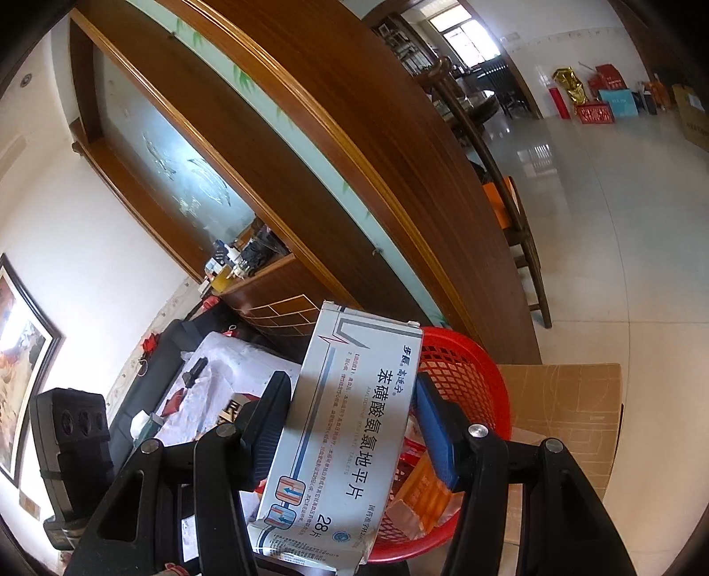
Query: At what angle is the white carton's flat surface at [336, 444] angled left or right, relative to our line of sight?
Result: 3 degrees left.
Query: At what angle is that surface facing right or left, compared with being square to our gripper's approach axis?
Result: 1 degree left.
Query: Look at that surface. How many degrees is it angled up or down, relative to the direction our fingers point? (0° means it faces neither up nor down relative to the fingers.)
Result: 42 degrees up.
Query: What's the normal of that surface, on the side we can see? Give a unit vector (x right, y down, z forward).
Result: [0.01, -0.51, -0.86]
